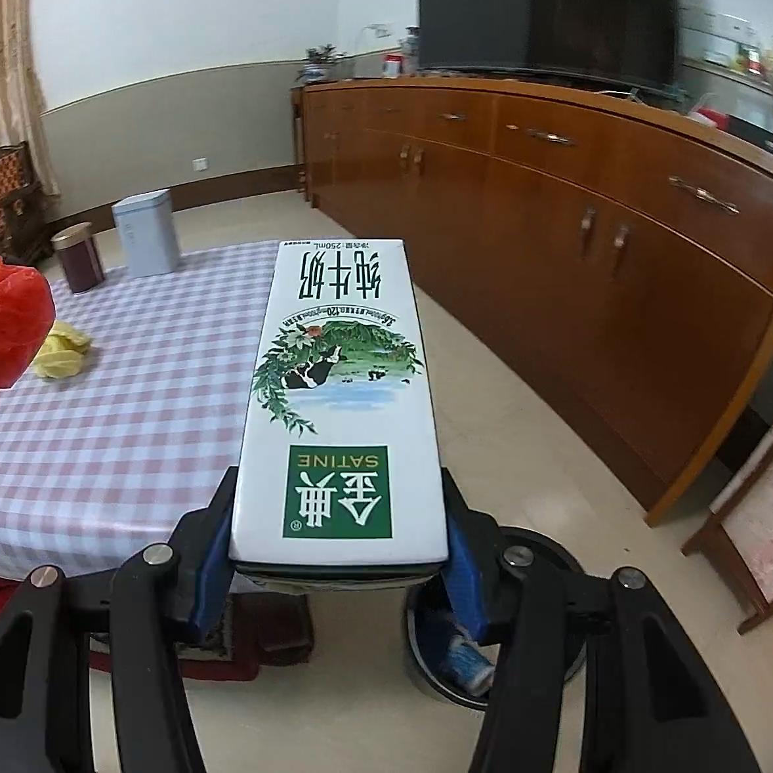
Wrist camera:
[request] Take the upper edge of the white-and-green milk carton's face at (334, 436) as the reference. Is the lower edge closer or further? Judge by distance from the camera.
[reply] closer
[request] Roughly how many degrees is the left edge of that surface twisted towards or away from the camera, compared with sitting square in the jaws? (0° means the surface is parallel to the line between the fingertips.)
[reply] 2° away
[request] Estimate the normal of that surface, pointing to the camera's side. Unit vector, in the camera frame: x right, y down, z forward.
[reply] x=0.07, y=-0.59, z=-0.81
